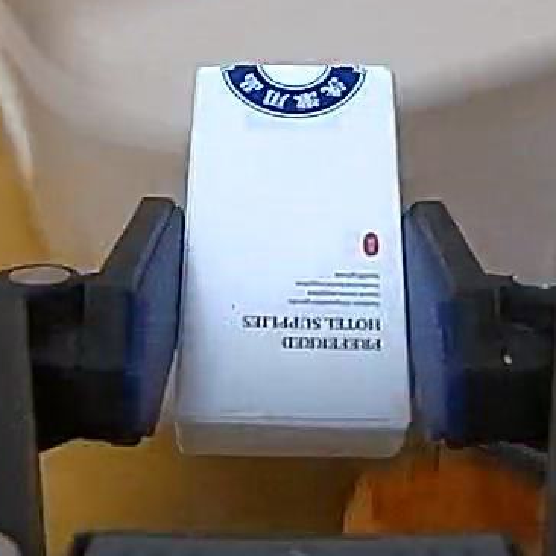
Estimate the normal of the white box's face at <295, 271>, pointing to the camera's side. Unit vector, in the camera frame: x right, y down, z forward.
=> [-0.03, -0.51, -0.86]
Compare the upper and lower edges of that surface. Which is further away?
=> Upper
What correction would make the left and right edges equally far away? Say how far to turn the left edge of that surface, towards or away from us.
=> Turn it towards us by 1°
